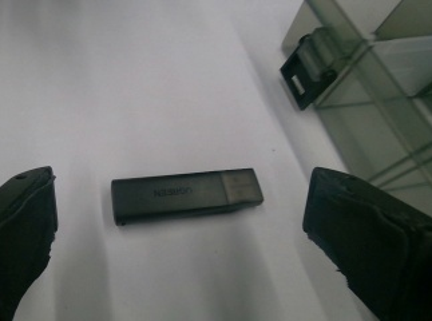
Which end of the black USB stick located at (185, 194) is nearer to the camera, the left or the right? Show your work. Ends: right (261, 186); left (112, 202)
Axis, left to right (right, down, forward): x=0.93, y=-0.09, z=0.34
Result: left
